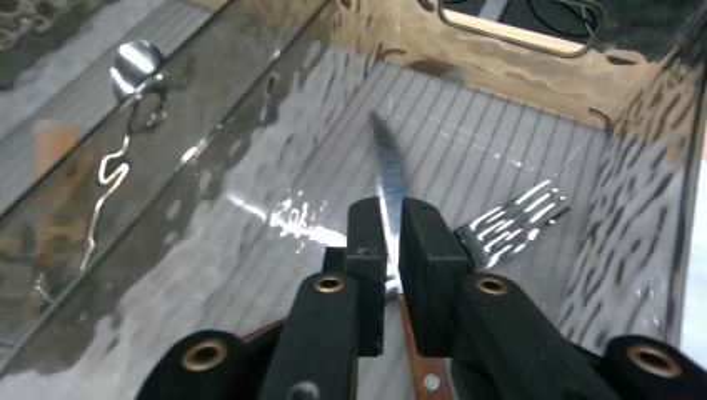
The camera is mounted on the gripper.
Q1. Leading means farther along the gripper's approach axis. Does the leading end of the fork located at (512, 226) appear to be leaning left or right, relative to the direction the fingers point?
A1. Right

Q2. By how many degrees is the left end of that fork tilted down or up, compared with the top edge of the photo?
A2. Down by 32 degrees

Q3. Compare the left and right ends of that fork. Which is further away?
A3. Right

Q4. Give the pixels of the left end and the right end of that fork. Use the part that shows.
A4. (466, 254) and (563, 195)

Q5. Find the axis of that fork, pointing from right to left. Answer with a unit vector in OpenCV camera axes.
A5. x=-0.86, y=0.46, z=-0.20

